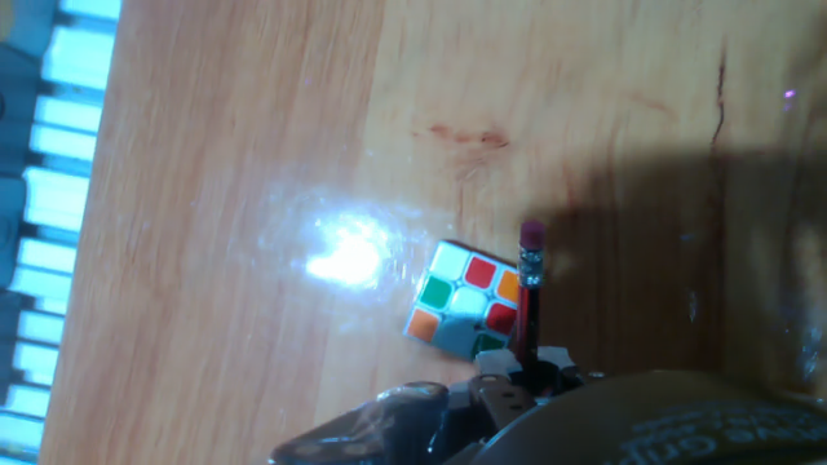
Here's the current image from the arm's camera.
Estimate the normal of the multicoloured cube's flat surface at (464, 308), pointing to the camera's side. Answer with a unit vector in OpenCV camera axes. (-0.02, -0.01, -1.00)
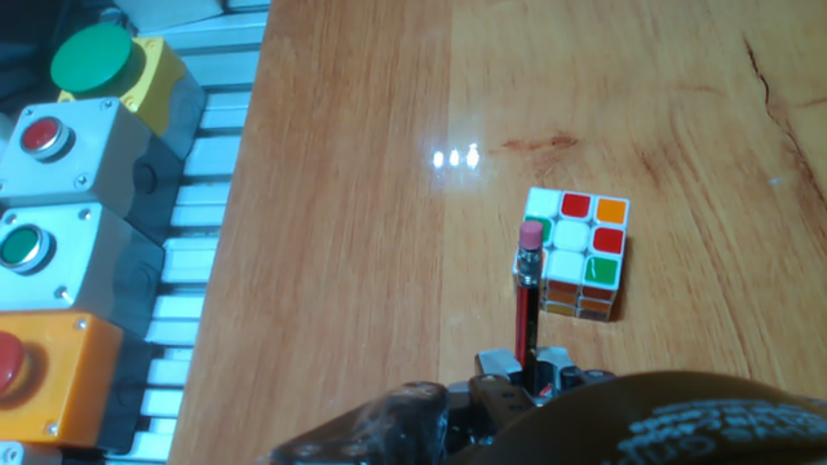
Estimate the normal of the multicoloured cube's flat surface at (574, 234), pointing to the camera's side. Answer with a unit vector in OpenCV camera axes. (-0.17, -0.44, -0.88)
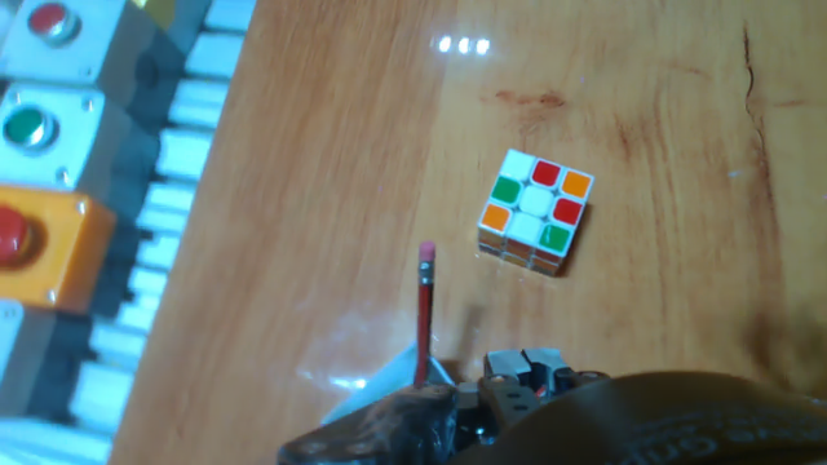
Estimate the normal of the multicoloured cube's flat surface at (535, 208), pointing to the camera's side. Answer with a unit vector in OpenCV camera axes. (-0.10, -0.27, -0.96)
